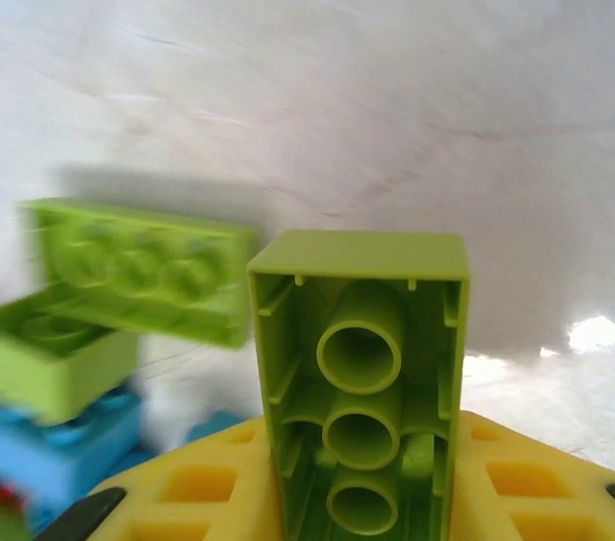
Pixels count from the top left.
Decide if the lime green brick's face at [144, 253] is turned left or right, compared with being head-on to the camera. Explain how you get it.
Normal (right, down, forward): (-0.32, 0.34, -0.88)
Result: Left
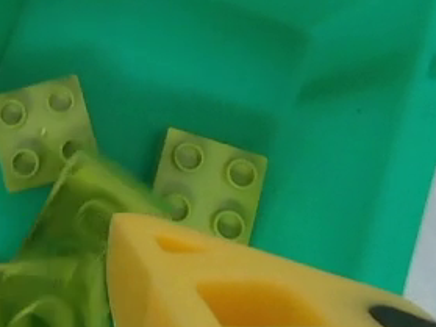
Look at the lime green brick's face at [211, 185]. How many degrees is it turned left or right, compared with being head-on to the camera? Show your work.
Normal (right, down, forward): (0.29, -0.01, -0.96)
Result: 16° right
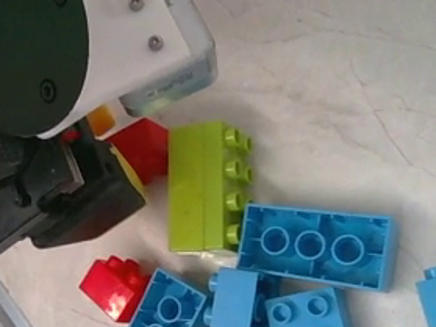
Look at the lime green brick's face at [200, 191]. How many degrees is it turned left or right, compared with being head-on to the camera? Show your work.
Normal (right, down, forward): (-0.40, -0.24, -0.88)
Result: 26° left
